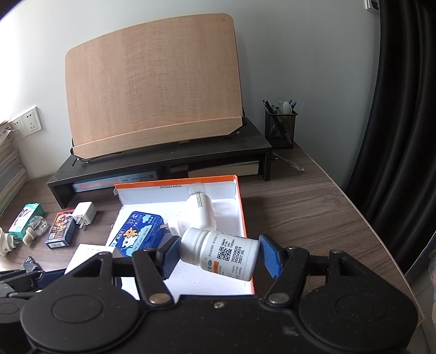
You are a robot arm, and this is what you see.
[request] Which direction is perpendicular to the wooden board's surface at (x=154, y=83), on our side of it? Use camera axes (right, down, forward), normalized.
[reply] x=0.10, y=0.32, z=-0.94
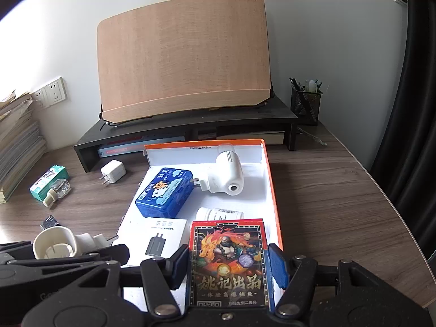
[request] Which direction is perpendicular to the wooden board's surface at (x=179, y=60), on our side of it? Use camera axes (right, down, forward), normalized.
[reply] x=0.00, y=0.32, z=-0.95
